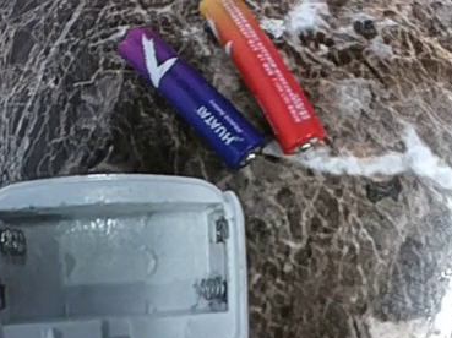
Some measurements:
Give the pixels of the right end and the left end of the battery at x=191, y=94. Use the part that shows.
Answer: x=253, y=158 and x=124, y=34
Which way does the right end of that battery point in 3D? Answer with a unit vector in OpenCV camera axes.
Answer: x=0.65, y=0.72, z=-0.22
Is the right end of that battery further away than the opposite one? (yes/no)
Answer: no
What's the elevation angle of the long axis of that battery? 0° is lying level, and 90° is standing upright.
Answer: 2°
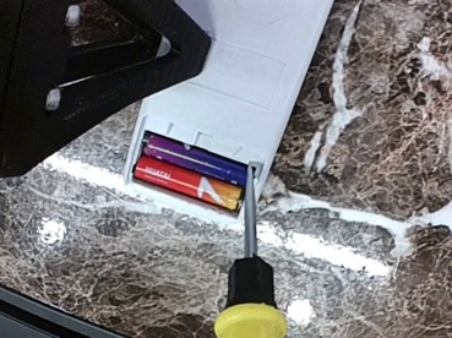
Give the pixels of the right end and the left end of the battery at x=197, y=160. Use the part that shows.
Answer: x=248, y=179 and x=145, y=141
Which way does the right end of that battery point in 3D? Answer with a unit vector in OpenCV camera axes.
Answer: x=0.94, y=0.35, z=0.02
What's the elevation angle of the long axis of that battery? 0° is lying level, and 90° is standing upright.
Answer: 3°
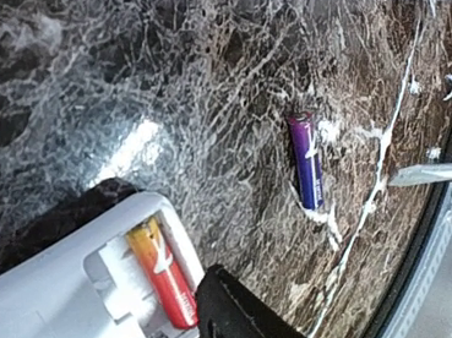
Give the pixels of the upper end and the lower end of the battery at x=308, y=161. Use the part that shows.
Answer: x=299, y=112 and x=314, y=210
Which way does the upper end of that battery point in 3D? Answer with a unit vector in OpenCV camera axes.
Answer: x=-0.22, y=-0.87, z=-0.45
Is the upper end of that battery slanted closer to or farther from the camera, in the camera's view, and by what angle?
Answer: closer by 28°
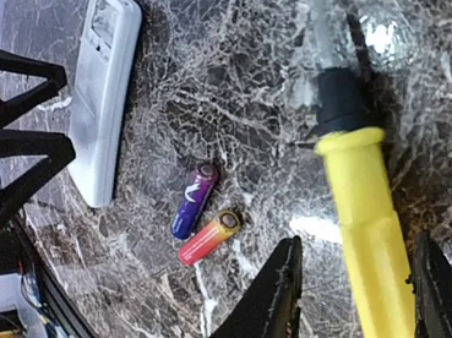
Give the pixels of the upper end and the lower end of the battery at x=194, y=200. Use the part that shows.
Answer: x=211, y=163 and x=178, y=238
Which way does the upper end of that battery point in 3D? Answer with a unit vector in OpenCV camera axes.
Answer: x=0.36, y=-0.73, z=-0.58
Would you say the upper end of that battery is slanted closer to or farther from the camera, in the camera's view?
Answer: closer
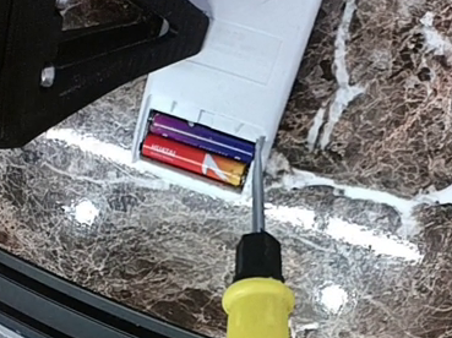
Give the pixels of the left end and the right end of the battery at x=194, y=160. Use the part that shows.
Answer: x=143, y=143 and x=245, y=177
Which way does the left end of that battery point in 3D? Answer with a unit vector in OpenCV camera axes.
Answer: x=-0.95, y=-0.31, z=0.08
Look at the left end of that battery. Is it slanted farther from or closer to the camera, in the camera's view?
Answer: farther
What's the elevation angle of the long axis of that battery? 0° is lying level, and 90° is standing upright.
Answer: 1°
